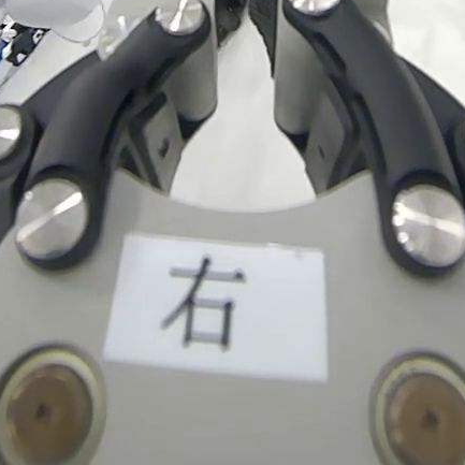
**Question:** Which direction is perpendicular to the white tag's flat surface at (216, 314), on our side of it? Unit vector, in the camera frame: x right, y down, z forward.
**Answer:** [0.03, -0.36, -0.93]

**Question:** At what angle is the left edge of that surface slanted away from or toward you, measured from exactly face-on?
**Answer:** 0 deg

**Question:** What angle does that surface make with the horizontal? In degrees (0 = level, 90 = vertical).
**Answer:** 55 deg

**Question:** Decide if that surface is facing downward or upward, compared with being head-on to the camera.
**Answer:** up

